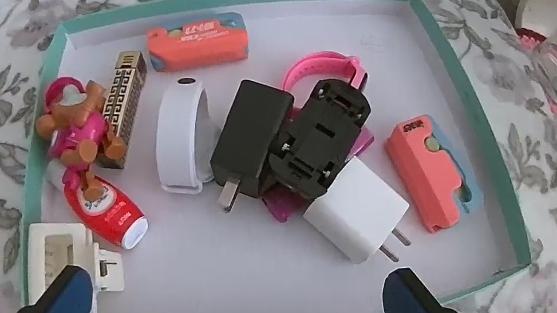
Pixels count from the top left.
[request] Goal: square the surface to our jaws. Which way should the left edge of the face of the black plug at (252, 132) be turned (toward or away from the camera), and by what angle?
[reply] turn it toward the camera by 7°
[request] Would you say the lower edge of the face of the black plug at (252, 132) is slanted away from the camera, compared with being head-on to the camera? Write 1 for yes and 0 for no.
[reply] 0
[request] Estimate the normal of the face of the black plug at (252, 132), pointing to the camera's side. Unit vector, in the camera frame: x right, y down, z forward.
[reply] (0.00, -0.30, -0.95)
